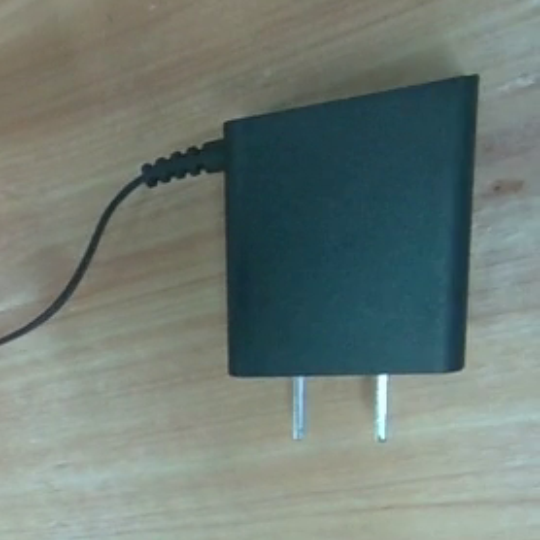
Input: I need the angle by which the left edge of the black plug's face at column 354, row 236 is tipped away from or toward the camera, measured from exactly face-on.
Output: 0°.
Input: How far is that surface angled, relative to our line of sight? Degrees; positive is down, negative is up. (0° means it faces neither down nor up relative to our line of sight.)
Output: 5
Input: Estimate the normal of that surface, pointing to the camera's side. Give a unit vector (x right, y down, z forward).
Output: [-0.06, 0.12, -0.99]
